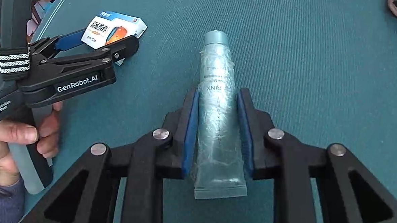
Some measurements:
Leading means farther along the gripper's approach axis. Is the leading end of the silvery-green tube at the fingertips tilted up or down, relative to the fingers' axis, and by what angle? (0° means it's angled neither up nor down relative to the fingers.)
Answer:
Up by 30 degrees.
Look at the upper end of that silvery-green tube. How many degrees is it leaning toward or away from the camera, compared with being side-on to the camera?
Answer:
Away from the camera by 30 degrees.
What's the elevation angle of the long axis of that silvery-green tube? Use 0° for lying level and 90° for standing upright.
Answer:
9 degrees.
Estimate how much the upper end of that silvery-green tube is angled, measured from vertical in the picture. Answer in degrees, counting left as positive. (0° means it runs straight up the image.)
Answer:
2
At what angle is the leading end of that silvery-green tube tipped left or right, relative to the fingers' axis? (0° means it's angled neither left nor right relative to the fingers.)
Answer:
Left by 2 degrees.
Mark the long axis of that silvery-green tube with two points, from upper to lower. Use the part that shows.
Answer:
215,30 and 222,199
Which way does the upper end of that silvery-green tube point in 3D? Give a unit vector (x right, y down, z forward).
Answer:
x=0.02, y=-0.90, z=0.44
